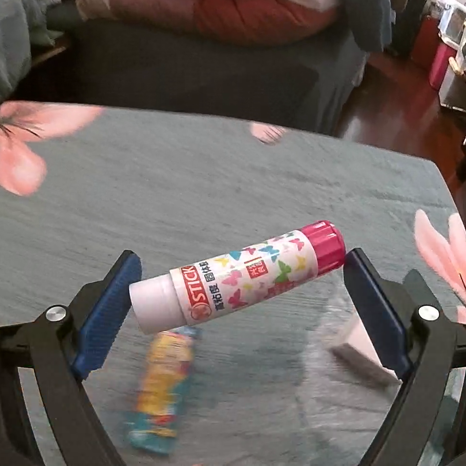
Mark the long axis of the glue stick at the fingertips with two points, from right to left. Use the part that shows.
(343, 238) and (133, 312)
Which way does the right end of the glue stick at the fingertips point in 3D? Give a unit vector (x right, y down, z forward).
(0.93, -0.31, 0.19)
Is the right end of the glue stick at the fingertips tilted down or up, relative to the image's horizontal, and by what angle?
20° up.
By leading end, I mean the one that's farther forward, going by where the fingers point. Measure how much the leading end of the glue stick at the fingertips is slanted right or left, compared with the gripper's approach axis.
71° right.
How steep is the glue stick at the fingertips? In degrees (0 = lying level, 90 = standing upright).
7°.
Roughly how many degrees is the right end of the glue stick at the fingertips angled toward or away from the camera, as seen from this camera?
10° away from the camera.
